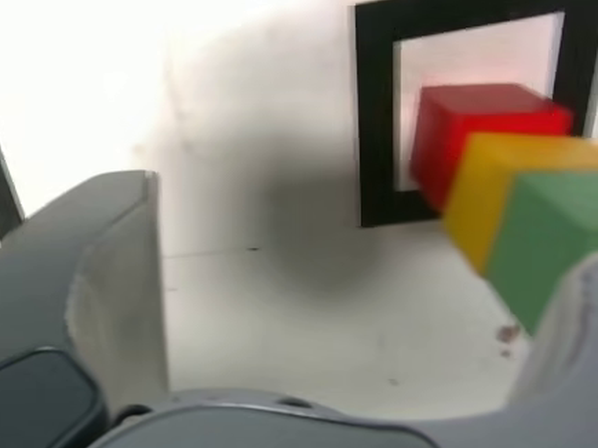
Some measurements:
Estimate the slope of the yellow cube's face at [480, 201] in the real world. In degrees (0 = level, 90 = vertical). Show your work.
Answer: Normal (right, down, forward): (-0.98, 0.01, -0.21)
Up: (0.12, 0.49, -0.86)
Result: 86°
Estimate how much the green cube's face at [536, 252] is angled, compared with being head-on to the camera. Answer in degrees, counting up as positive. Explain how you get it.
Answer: Normal (right, down, forward): (-0.98, 0.03, -0.21)
Result: -5
